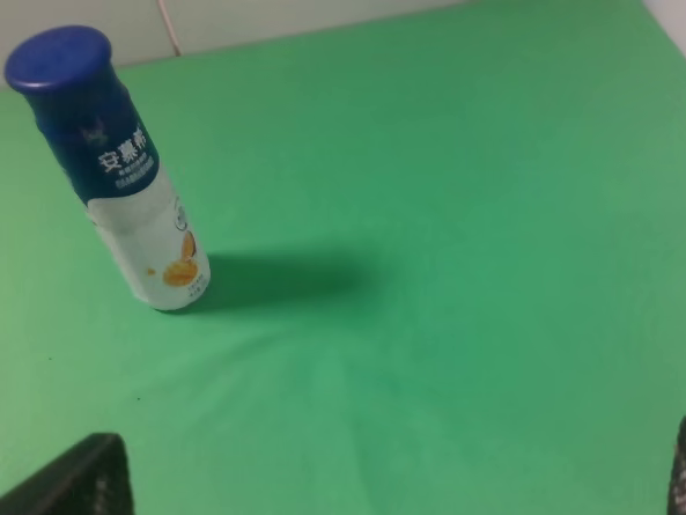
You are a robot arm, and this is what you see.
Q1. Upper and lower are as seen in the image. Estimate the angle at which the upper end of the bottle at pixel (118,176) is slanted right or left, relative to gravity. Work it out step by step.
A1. Ends: upper (47,30); lower (182,306)
Axis, lower to upper (right, down, forward): [-0.09, -0.63, -0.77]
Up: [-0.15, -0.67, -0.73]
Result: right by 1°

